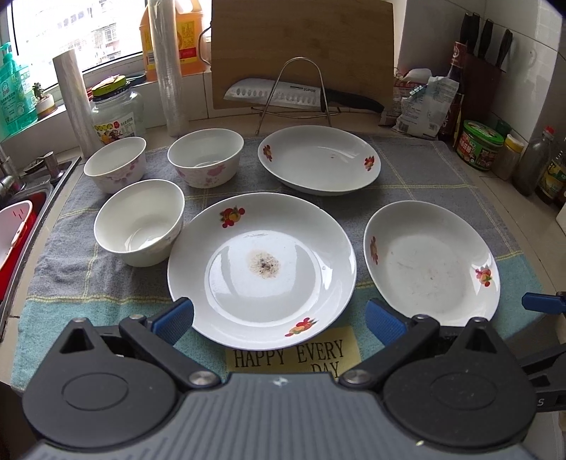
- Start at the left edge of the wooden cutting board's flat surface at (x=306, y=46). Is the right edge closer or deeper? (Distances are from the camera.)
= deeper
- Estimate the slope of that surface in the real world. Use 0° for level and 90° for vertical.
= 71°
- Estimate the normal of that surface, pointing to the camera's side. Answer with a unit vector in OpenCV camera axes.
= (0.14, 0.48, -0.87)
